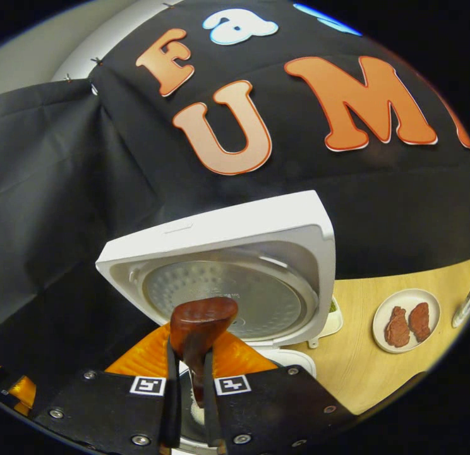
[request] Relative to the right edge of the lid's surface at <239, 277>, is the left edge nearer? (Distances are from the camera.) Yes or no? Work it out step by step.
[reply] Normal (right, down, forward): [-0.17, 0.56, -0.81]
Result: no
